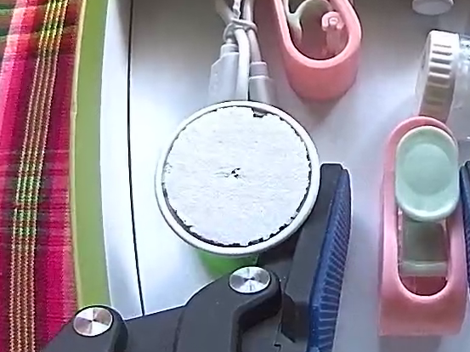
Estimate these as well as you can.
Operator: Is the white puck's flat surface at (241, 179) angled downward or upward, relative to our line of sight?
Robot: up
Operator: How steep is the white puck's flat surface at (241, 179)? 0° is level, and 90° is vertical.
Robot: 6 degrees
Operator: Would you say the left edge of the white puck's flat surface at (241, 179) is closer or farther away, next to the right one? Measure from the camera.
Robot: farther away
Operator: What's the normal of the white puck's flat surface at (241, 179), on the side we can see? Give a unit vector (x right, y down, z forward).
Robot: x=-0.22, y=-0.43, z=-0.88
